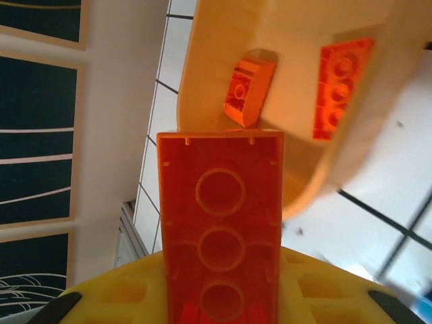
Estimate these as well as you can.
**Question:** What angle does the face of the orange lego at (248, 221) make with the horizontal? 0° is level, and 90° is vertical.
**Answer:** 48°

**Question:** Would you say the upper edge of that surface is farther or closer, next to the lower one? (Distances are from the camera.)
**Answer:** closer

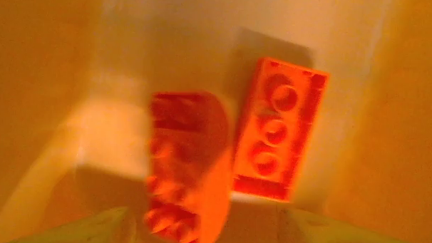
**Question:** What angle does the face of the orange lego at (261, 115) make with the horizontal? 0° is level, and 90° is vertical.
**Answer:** 1°

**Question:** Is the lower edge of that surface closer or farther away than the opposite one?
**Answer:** farther away

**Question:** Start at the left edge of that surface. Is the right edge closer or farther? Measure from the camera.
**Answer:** farther

